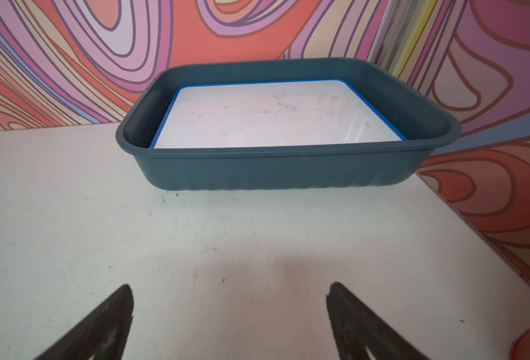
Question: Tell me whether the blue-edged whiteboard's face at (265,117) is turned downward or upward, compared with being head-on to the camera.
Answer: up

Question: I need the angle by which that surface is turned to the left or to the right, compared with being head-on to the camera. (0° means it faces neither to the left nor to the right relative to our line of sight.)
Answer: 7° right

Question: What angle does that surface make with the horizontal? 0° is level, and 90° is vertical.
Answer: 1°

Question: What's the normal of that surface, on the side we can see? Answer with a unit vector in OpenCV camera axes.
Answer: (0.08, -0.71, -0.70)

